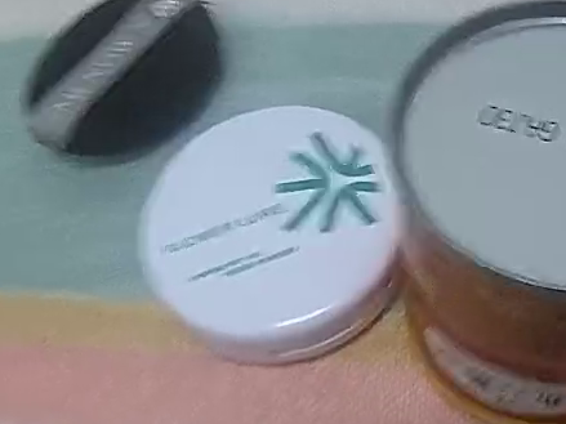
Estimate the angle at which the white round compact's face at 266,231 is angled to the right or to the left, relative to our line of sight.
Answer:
To the left by 14 deg.
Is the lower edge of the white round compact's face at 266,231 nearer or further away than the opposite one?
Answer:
Nearer.
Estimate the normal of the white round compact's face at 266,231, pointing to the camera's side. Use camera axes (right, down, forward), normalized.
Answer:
x=-0.20, y=-0.51, z=-0.84
